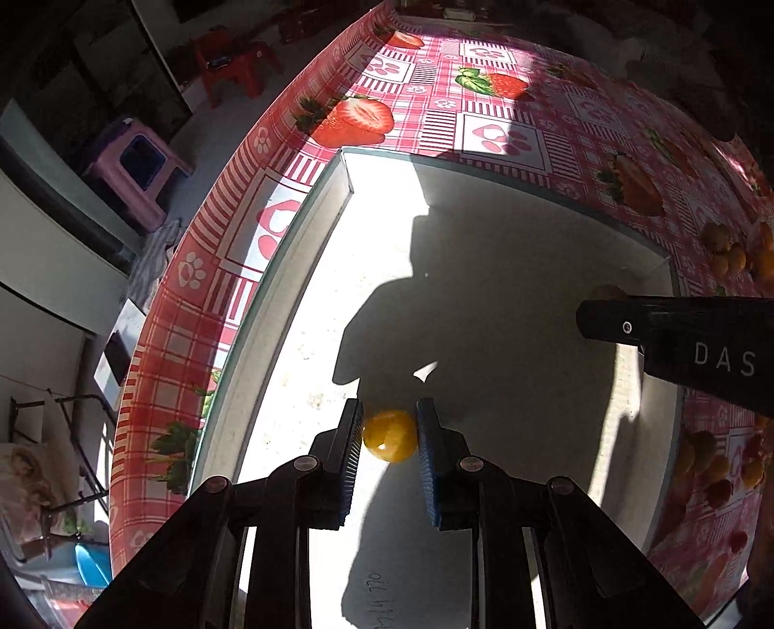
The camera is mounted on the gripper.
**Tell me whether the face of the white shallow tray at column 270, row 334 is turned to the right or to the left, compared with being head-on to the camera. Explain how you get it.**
Normal (right, down, forward): x=0.95, y=0.27, z=-0.17
Result: Right.

